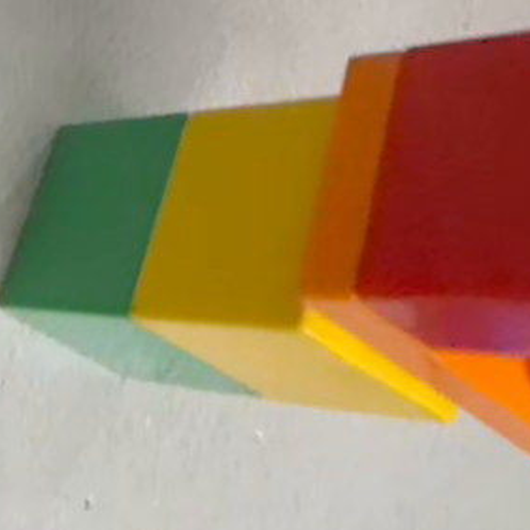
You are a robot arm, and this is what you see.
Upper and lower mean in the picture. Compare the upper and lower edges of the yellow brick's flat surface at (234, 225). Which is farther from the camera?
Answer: upper
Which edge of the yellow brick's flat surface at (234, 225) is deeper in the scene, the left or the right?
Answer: left
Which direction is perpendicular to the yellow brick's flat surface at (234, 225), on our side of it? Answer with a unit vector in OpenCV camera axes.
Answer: [-0.67, -0.35, -0.65]
